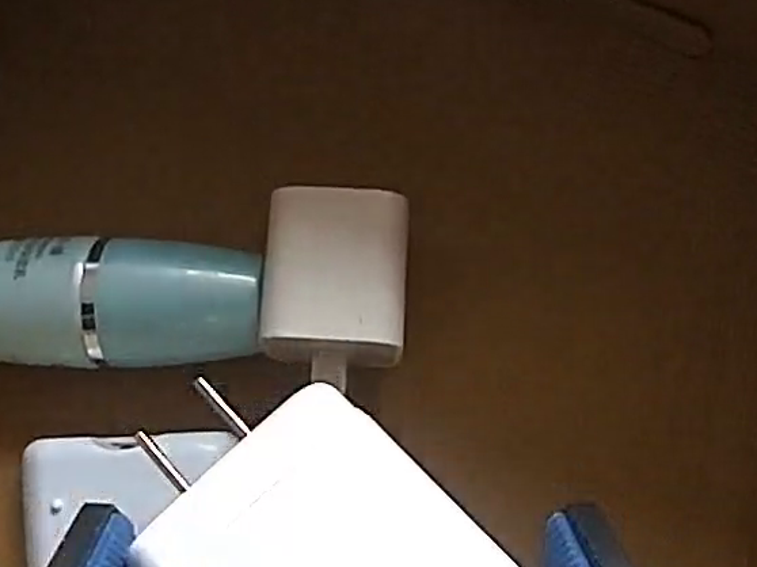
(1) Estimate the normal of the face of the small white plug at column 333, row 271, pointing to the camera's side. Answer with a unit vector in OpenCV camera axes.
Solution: x=0.02, y=-0.25, z=-0.97
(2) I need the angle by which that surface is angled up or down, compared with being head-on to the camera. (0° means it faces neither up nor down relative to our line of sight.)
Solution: up by 15°
